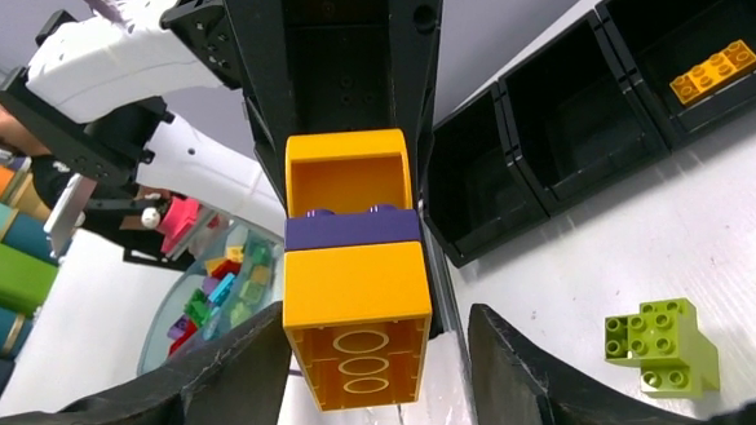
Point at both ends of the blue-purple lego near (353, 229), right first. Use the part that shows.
(419, 223) and (284, 236)

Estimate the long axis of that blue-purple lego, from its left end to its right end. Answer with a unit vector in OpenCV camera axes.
x=0.99, y=-0.09, z=0.09

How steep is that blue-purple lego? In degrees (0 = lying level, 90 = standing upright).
46 degrees.

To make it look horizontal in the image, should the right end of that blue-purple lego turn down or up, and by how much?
Turn it 5 degrees down.

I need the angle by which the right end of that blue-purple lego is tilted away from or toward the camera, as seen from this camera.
2 degrees away from the camera.

